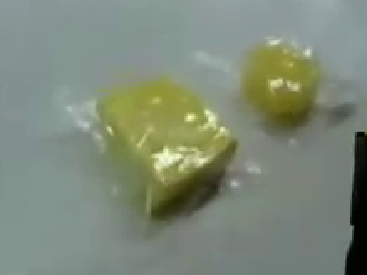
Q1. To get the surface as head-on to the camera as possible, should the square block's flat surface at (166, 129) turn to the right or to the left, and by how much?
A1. Turn it left by 16°.

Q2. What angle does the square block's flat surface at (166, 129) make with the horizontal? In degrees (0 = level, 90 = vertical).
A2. 3°.

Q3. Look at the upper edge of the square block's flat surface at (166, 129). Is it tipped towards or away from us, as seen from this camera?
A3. Away.

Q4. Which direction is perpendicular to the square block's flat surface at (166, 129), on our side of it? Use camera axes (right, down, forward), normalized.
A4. x=0.25, y=-0.59, z=-0.77

